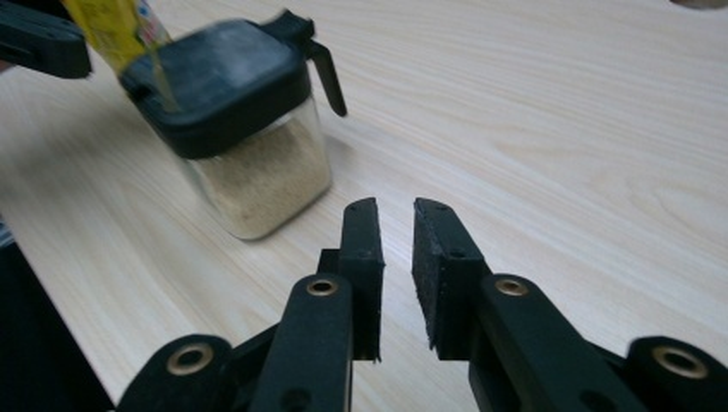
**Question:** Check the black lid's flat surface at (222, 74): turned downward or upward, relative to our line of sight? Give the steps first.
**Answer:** Normal (right, down, forward): (-0.09, -0.61, -0.78)
Result: Up

